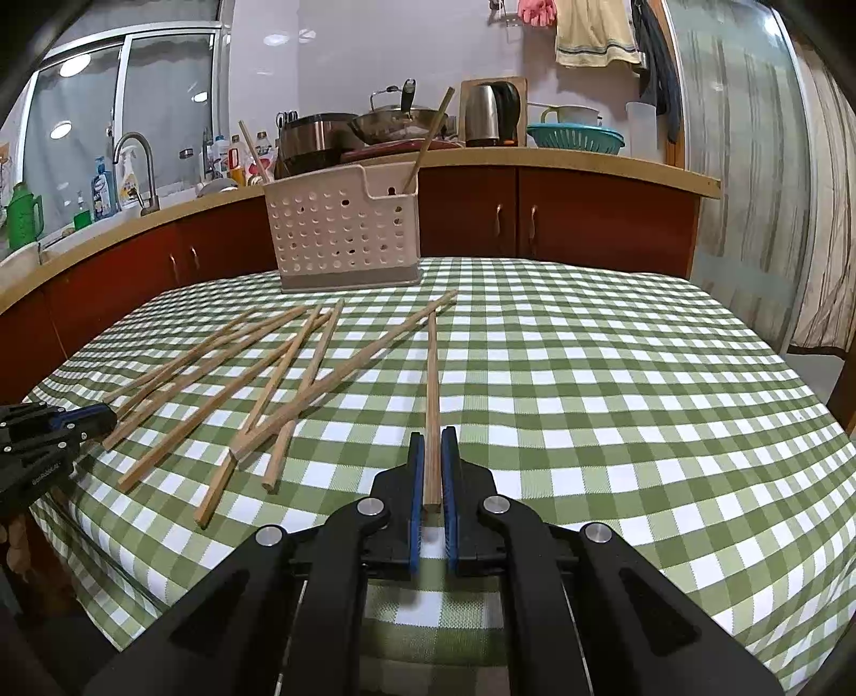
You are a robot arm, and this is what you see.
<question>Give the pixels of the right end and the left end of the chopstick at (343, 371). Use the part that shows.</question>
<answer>(456, 290) and (234, 455)</answer>
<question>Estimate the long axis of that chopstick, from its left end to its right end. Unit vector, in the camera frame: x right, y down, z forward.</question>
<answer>x=0.49, y=-0.43, z=0.76</answer>
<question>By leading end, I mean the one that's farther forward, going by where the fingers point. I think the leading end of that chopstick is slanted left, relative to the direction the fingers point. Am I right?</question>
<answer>no</answer>
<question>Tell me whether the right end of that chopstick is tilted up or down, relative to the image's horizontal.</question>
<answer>up</answer>
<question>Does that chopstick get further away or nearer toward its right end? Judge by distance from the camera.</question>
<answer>further away</answer>
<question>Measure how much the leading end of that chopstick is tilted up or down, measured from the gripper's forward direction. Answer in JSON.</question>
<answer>{"direction": "up", "degrees": 17}</answer>
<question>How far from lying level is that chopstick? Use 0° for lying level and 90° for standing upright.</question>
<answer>1 degree</answer>
